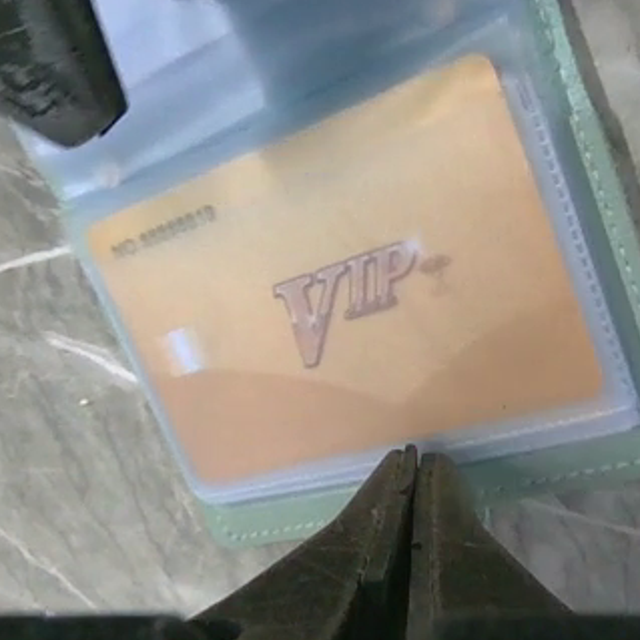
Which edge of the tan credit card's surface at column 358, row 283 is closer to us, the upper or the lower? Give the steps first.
Normal (right, down, forward): (-0.48, 0.30, -0.83)
Result: The upper edge
